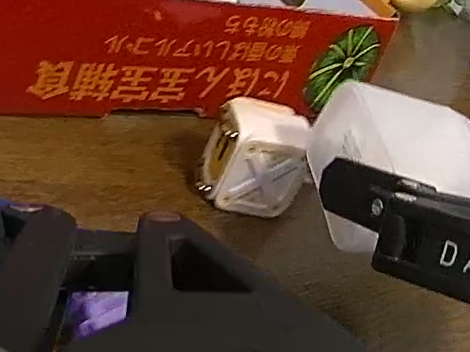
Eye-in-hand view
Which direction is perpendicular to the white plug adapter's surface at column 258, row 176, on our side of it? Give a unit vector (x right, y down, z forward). [0.22, 0.63, -0.75]
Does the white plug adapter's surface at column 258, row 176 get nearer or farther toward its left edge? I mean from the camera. Nearer
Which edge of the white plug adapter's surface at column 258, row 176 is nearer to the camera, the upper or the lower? Upper
